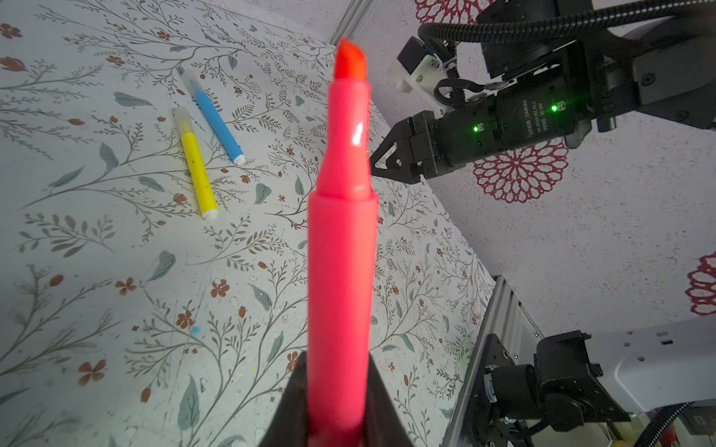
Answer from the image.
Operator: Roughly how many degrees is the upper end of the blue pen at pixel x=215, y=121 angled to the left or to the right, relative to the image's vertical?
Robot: Left by 32 degrees.
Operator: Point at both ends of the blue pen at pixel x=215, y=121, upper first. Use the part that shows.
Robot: x=183, y=69 and x=242, y=164
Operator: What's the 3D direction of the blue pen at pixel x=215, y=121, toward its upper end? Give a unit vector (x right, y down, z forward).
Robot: x=-0.57, y=-0.82, z=0.05
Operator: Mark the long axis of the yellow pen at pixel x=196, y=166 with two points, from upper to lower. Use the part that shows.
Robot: x=179, y=107 and x=212, y=219
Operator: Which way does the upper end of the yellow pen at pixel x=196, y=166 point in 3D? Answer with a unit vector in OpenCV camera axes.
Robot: x=-0.42, y=-0.88, z=0.22
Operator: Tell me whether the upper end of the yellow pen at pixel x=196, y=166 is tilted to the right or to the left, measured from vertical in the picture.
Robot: Left.
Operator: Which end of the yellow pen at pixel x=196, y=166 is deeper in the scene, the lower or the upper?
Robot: Upper.
